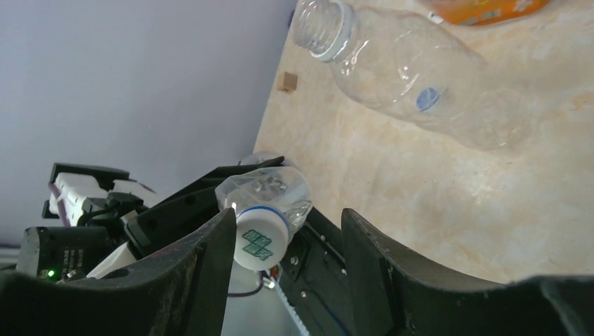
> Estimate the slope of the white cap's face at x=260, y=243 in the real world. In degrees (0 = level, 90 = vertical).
67 deg
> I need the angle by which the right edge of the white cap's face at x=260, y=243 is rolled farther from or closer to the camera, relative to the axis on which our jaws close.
Farther from the camera by 4 deg
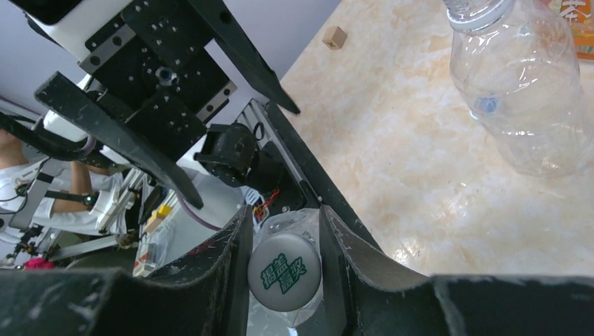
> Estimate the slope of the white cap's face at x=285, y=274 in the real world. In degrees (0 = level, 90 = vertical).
49 deg
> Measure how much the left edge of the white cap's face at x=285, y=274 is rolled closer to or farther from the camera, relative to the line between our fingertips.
0 deg
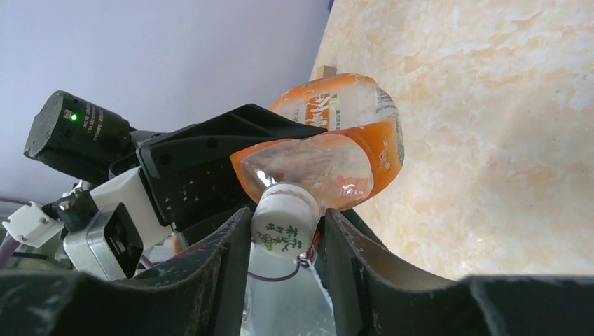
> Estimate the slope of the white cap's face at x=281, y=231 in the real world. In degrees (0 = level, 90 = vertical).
59 deg
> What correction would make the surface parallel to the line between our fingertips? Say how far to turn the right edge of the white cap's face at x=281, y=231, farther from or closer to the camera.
Turn it farther from the camera by 9 deg
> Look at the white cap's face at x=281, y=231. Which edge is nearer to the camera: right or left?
The right edge
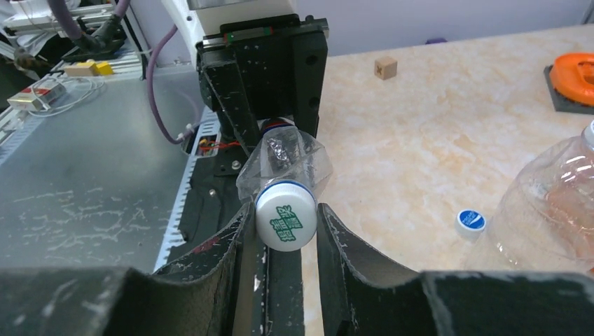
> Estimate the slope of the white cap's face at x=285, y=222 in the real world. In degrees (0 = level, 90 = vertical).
63 deg
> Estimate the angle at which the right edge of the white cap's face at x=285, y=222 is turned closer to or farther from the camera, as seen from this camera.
Farther from the camera by 1 deg
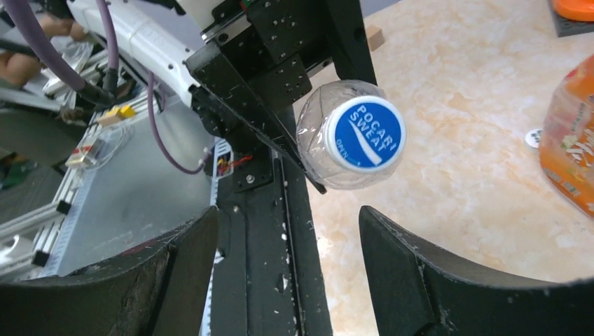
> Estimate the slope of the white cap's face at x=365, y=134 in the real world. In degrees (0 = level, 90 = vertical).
48 deg
